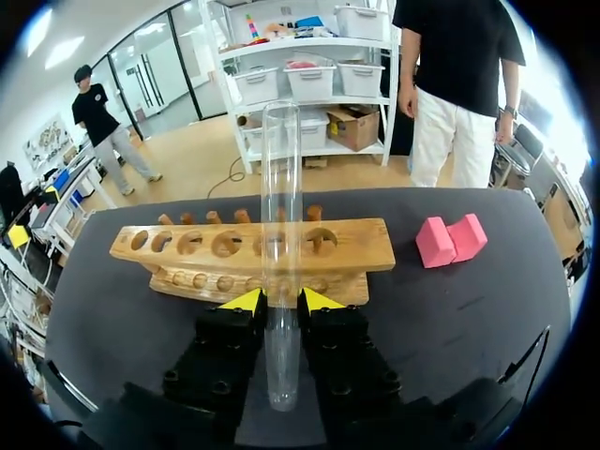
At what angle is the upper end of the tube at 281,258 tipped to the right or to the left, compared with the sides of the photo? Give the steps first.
Ends: upper 280,101; lower 284,411
Result: 1 deg to the left.

